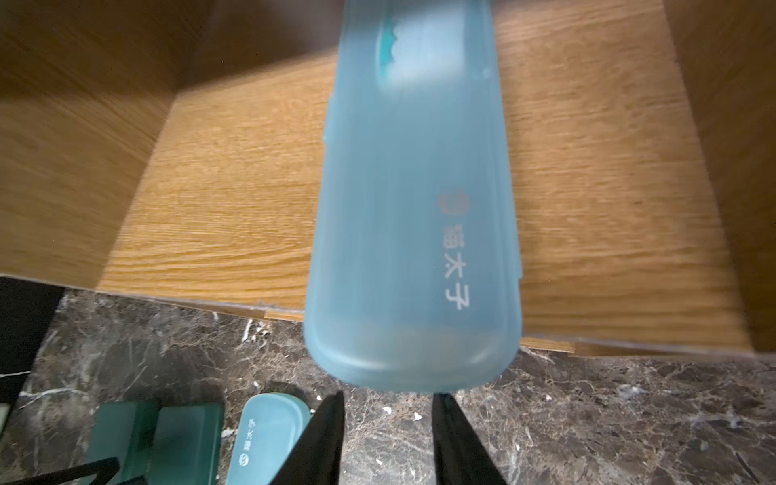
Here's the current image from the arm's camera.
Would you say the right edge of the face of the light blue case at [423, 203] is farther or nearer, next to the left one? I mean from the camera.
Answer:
nearer
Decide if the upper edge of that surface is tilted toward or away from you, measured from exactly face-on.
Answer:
away from me
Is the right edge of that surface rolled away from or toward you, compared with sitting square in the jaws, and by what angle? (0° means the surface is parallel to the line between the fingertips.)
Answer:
18 degrees toward me
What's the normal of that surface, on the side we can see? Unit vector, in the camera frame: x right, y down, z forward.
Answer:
(-0.29, -0.34, -0.90)
